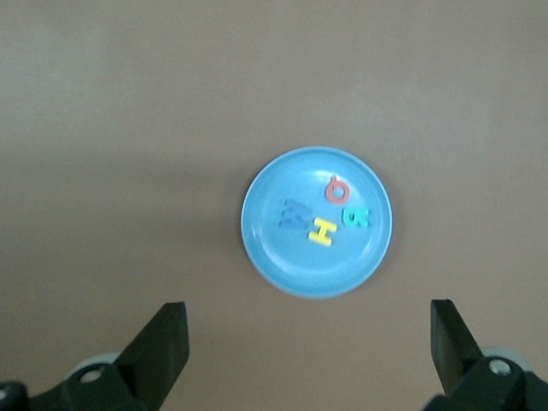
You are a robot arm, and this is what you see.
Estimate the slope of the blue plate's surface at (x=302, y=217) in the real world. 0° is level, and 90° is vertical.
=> 0°
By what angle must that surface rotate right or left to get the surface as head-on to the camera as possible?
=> turn it 3° right
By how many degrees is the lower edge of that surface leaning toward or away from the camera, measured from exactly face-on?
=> 10° away
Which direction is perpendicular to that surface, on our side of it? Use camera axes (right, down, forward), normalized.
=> [-0.12, 0.14, -0.98]
